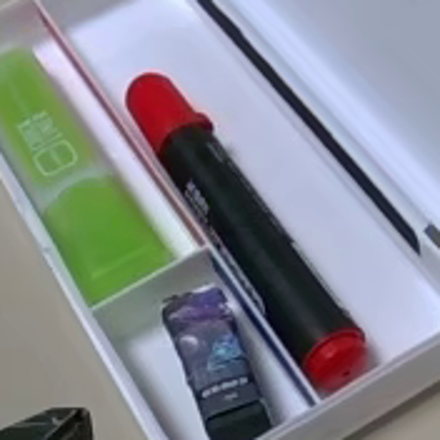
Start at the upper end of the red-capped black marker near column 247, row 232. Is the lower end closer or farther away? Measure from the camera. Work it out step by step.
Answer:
Ends: lower column 349, row 380; upper column 141, row 76
Axis, upper to lower (right, down, forward): [0.42, 0.62, -0.67]
Result: Closer
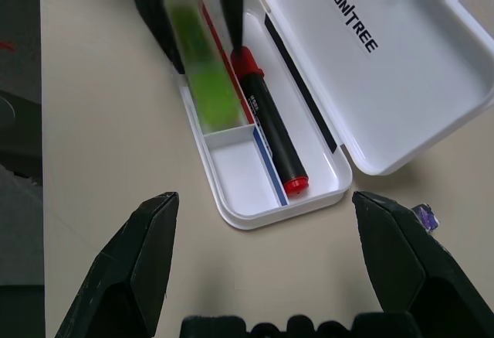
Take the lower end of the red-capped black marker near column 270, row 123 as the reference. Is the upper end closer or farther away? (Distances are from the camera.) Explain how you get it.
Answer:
Ends: upper column 236, row 49; lower column 301, row 192
Axis, lower to upper (right, down, forward): [-0.33, -0.84, 0.43]
Result: Farther away
